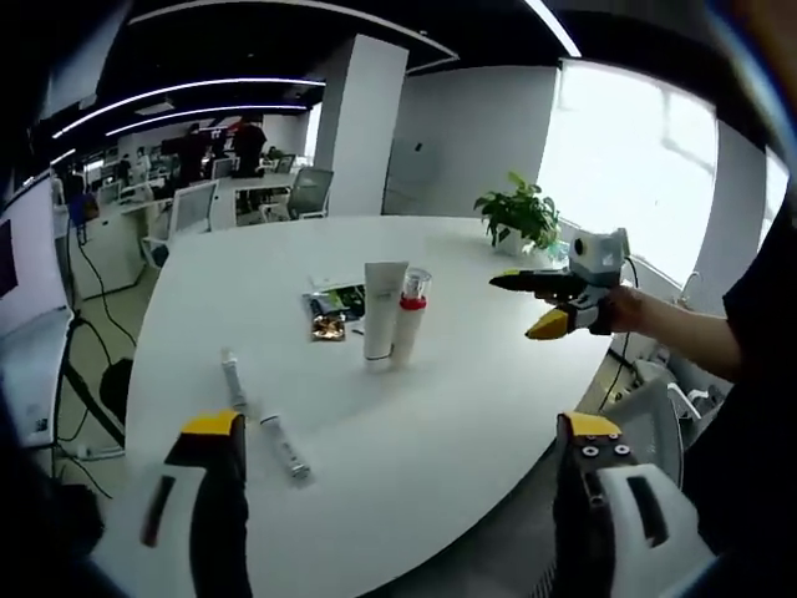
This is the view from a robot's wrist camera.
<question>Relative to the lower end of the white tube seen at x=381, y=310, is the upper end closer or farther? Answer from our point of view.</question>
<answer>Closer.</answer>
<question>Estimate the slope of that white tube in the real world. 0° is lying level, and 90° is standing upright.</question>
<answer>87°.</answer>
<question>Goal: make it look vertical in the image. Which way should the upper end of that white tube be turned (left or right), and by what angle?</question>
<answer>Turn it left by 6°.</answer>
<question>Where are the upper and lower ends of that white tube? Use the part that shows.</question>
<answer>x=386, y=259 and x=376, y=361</answer>
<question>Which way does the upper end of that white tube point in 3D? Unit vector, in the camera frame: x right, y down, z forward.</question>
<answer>[0.12, -0.87, -0.47]</answer>
